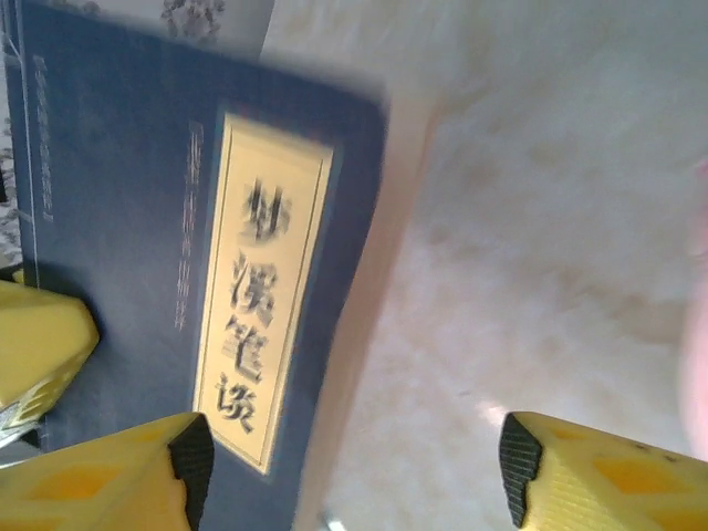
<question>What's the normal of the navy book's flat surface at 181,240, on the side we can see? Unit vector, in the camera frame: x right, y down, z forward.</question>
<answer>(-0.46, 0.26, -0.85)</answer>
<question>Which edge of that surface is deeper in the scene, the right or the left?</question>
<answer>The left edge.</answer>
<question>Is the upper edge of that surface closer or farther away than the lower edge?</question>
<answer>Closer.</answer>
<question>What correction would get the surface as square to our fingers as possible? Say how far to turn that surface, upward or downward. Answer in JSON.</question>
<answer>{"turn": "down", "degrees": 8}</answer>
